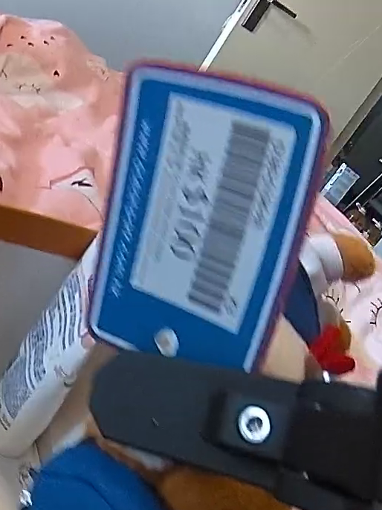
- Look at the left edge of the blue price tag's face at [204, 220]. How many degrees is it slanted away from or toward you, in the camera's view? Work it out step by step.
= Normal (right, down, forward): [-0.33, 0.09, -0.94]
Result: 18 degrees away from me
